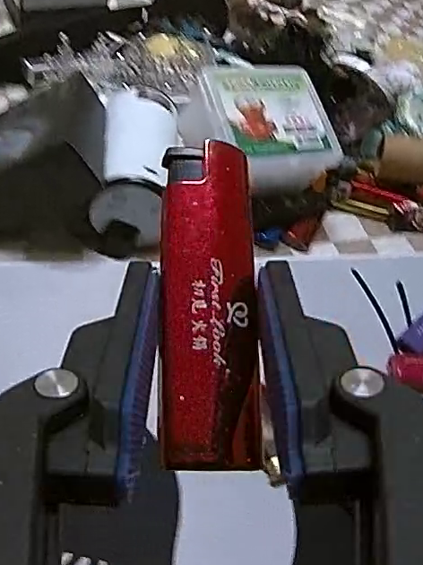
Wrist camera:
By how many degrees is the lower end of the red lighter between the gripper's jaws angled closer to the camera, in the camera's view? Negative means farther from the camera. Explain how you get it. Ends: lower (213, 470); upper (208, 140)
Axis, upper to lower (right, down, forward): (0.02, 0.95, -0.31)
Result: 17
